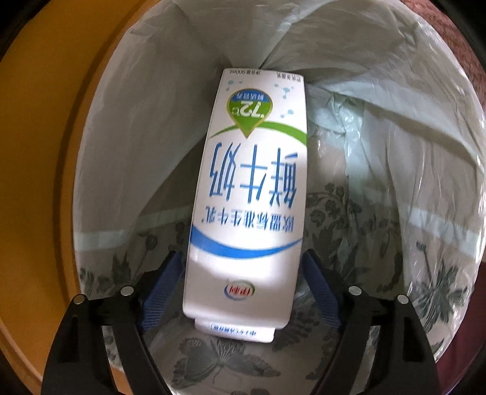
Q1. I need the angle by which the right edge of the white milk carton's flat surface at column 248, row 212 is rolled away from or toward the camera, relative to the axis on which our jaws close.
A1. 6° toward the camera

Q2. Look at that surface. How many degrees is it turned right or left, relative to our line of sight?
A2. 3° left

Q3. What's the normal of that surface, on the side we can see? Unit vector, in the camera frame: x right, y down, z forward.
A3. (-0.08, -0.15, -0.99)

